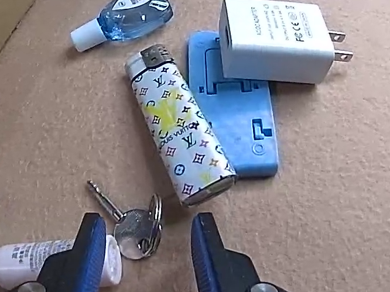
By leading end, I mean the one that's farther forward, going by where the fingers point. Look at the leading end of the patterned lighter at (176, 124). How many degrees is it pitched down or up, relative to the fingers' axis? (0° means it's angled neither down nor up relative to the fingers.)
Up by 35 degrees.
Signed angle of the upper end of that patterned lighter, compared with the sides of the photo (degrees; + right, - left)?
-24
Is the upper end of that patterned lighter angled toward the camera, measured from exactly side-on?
No.
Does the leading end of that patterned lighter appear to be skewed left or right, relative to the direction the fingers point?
Left.
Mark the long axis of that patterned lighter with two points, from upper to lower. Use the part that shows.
(142, 50) and (210, 198)
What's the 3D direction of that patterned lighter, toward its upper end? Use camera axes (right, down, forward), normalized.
(-0.36, -0.76, 0.54)
